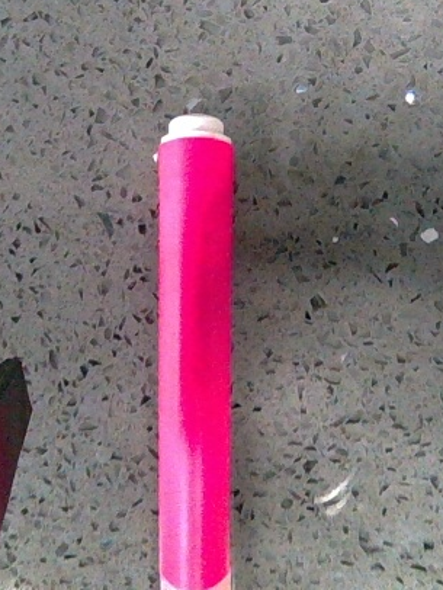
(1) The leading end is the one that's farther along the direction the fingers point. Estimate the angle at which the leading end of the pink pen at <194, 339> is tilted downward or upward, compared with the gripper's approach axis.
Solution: Up by 58 degrees.
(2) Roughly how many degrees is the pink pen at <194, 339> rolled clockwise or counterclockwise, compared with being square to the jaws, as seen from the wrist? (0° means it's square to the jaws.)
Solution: CCW by 1 degree.
